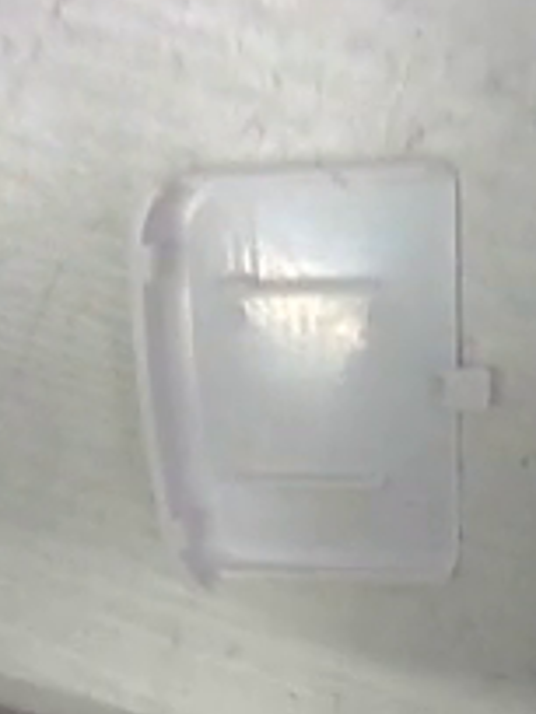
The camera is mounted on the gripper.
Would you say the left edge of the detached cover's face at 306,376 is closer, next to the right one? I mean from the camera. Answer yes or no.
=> no
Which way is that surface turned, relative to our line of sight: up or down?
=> down
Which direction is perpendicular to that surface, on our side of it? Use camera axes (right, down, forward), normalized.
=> (-0.22, 0.31, -0.93)
